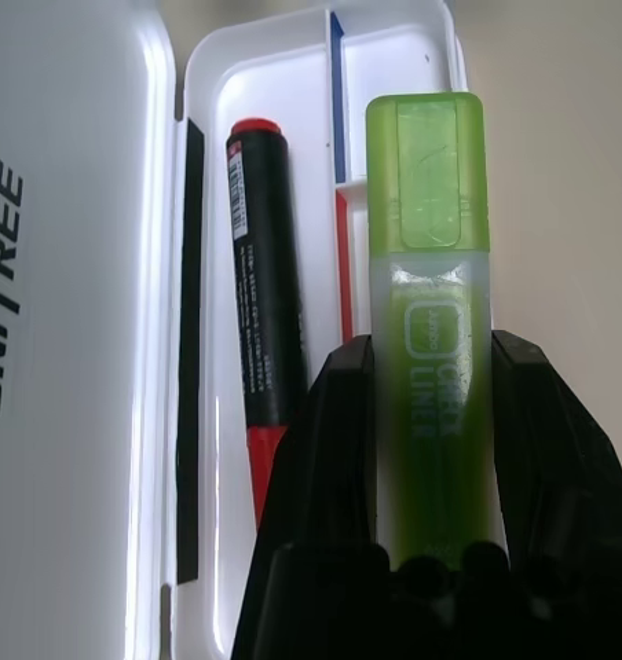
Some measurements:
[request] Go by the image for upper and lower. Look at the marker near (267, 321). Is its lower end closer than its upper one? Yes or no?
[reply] Yes
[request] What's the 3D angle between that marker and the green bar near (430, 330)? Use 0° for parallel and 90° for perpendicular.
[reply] 13 deg
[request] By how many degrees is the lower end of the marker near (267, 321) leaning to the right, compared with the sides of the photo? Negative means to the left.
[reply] 1
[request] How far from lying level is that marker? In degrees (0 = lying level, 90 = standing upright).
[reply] 0 deg
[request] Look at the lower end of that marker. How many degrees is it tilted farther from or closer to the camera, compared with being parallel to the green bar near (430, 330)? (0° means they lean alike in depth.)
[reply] 13 deg closer to the camera
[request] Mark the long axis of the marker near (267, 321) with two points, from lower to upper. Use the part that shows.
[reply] (271, 520) and (264, 119)
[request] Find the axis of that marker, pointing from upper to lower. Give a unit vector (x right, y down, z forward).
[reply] x=0.03, y=0.97, z=-0.25
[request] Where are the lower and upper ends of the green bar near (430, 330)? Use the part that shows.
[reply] (435, 567) and (424, 93)
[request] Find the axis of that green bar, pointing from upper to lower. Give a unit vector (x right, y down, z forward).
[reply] x=0.02, y=1.00, z=-0.03
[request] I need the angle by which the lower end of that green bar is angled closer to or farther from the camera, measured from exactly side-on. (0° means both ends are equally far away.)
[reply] 1 deg closer to the camera
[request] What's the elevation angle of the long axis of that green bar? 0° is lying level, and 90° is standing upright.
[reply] 12 deg
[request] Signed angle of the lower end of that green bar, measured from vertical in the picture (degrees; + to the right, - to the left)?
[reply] 1
